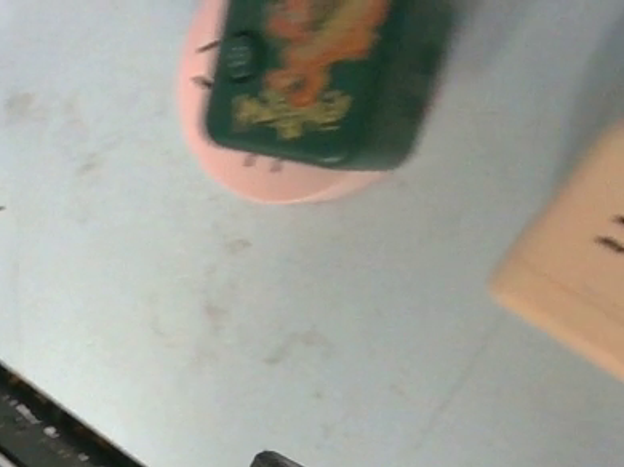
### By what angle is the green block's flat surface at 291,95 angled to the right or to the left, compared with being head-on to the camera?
Left by 25°

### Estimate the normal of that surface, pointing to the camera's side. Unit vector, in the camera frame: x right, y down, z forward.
x=-0.39, y=0.06, z=-0.92

